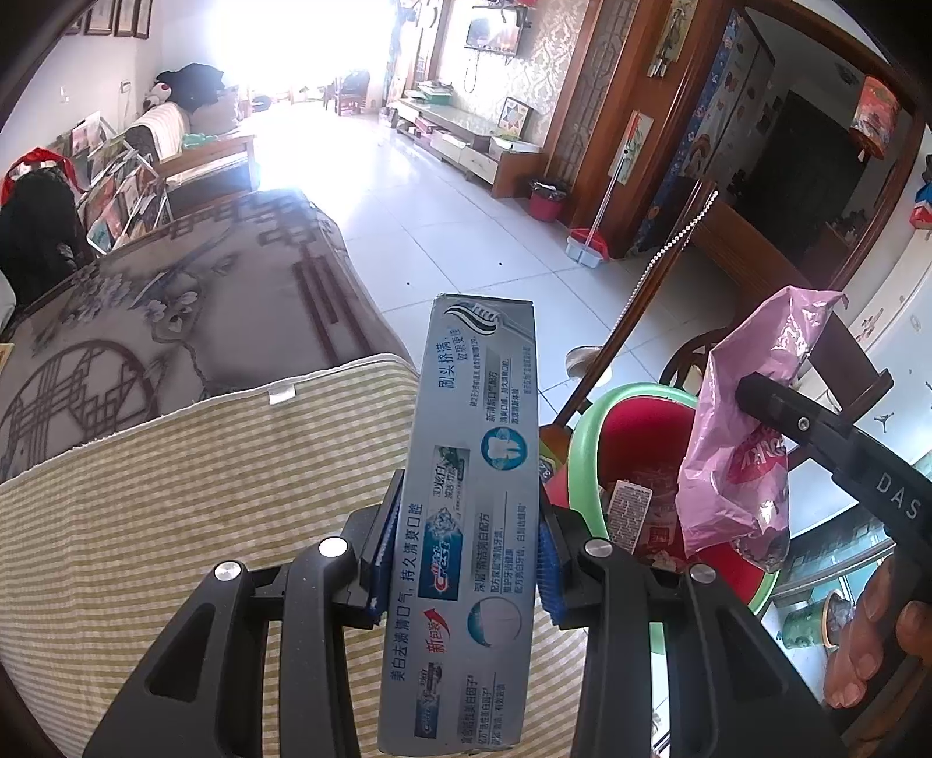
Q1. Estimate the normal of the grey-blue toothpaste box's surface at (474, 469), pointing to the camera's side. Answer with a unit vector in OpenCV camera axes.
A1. x=0.10, y=-0.51, z=-0.85

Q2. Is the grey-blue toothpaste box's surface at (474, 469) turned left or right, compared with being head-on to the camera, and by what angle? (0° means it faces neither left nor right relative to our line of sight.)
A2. 7° right

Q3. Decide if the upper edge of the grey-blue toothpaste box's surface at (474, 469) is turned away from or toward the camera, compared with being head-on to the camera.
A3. Away from the camera

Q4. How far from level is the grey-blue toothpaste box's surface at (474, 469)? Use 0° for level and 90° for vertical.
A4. 7°

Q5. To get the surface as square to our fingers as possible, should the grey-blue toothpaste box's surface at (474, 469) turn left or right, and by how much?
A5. Turn it 7° left

